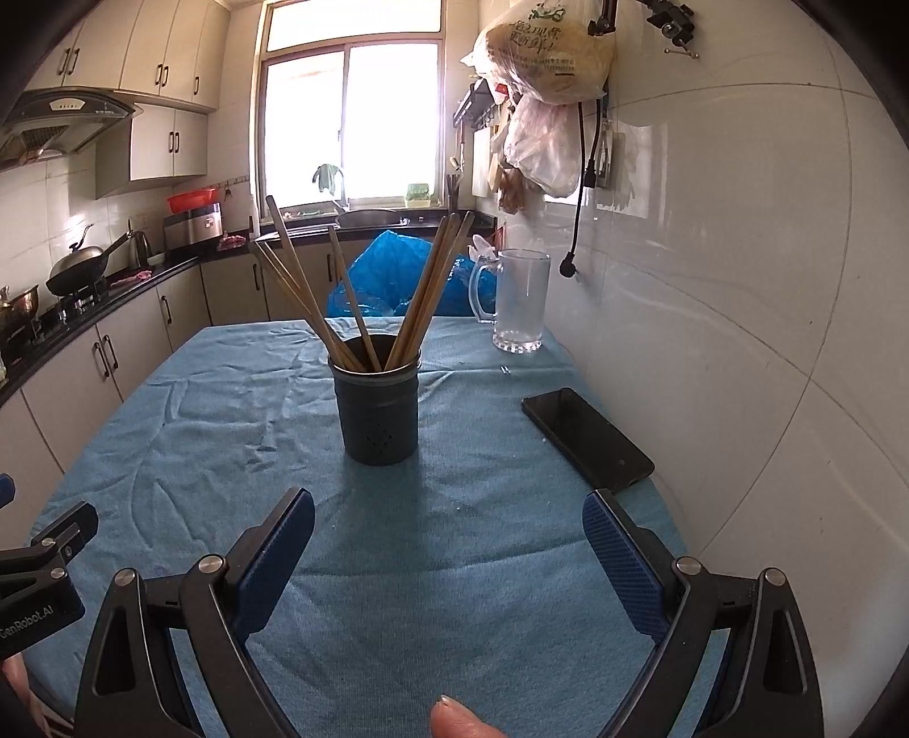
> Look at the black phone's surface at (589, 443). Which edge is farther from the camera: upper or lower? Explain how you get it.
Normal (right, down, forward): [-0.03, -0.87, -0.50]
Result: Upper.
